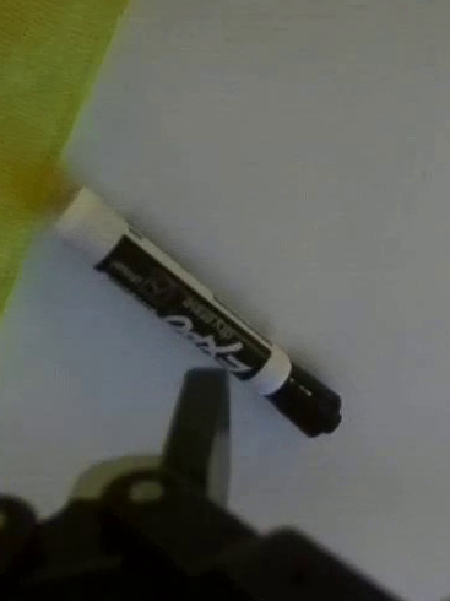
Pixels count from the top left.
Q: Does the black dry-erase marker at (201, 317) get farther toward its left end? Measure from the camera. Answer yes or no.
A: no
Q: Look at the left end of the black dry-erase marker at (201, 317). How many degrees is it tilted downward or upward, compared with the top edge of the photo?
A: 39 deg up
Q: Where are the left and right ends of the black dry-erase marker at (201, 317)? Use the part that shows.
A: (63, 205) and (337, 426)
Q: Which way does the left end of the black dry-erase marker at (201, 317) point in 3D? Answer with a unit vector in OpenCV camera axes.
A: (-0.71, -0.59, -0.37)
